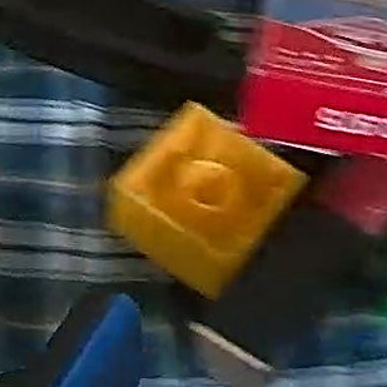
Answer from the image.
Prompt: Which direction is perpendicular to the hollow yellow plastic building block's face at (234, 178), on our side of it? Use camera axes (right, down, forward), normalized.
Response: [0.19, -0.41, -0.89]

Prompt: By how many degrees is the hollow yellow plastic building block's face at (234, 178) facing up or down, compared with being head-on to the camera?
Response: Up by 26 degrees.

